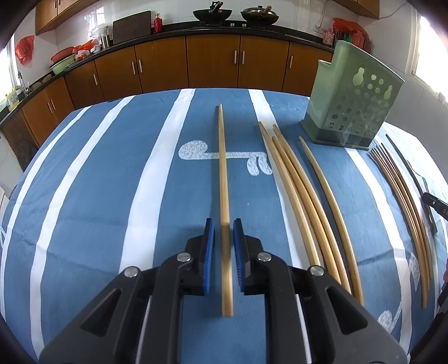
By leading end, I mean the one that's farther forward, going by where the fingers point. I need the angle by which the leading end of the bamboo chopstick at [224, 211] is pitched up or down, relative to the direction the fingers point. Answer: up by 36 deg
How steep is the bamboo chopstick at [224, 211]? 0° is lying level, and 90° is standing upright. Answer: 0 deg
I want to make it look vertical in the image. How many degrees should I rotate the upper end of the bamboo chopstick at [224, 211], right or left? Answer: turn it right by 2 deg
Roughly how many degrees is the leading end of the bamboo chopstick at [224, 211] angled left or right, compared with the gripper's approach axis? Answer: left by 2 deg
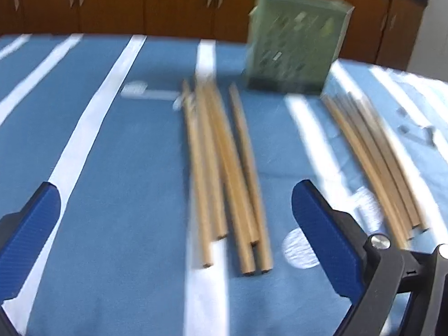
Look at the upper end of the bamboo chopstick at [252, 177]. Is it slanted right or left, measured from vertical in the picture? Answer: left
